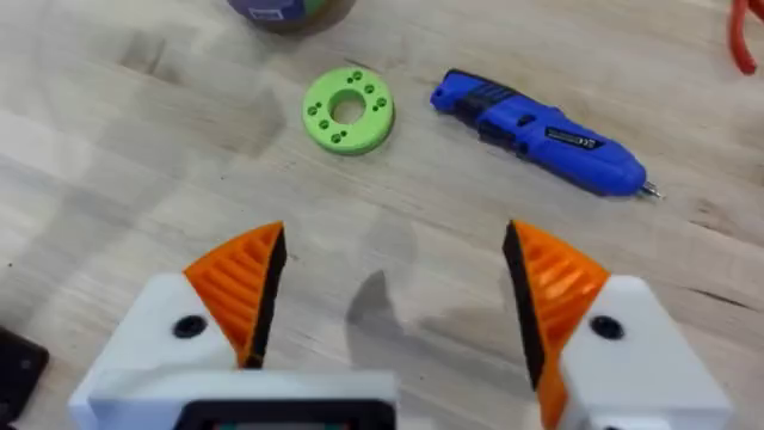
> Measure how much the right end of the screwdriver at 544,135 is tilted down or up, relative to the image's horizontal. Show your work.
Ends: right 661,198; left 439,80
Result: 28° down.
